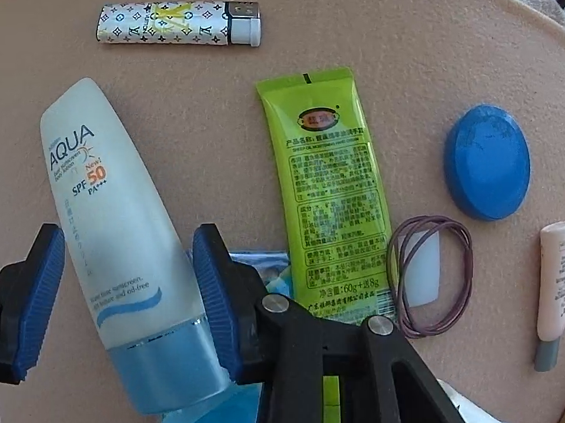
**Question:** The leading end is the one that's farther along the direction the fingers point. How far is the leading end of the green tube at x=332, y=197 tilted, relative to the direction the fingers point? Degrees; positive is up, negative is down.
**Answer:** 54

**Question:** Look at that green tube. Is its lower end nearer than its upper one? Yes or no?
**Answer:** yes

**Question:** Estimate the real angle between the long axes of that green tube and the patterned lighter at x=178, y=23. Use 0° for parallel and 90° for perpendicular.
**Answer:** 76 deg

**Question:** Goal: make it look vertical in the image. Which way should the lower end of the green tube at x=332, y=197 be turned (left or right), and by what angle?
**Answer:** turn it left by 8 deg

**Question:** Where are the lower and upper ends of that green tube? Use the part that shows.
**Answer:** x=341, y=327 and x=306, y=68

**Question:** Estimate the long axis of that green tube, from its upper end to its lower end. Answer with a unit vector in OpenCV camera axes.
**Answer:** (0.12, 0.98, -0.15)

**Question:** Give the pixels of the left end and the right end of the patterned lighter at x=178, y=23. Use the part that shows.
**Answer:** x=95, y=24 and x=261, y=26

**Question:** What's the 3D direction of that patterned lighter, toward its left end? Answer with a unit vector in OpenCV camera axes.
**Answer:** (-0.99, -0.14, -0.05)

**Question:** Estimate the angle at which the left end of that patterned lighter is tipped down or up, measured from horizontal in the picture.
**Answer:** up by 1 deg

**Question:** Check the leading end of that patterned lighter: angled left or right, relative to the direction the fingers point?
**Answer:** left

